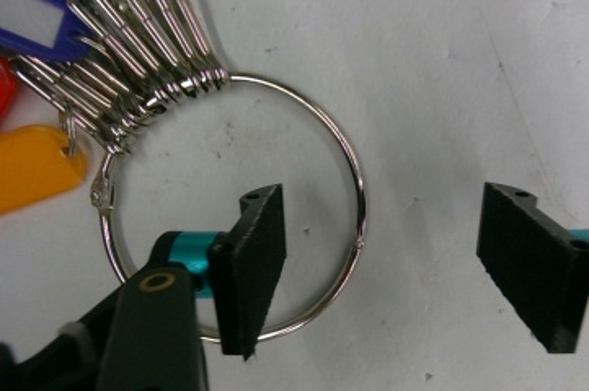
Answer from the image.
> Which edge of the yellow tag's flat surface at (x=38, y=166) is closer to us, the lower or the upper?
Upper.
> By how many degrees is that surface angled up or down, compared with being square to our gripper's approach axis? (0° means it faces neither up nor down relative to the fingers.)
0°.
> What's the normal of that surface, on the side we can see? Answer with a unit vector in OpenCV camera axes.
x=0.09, y=0.30, z=-0.95
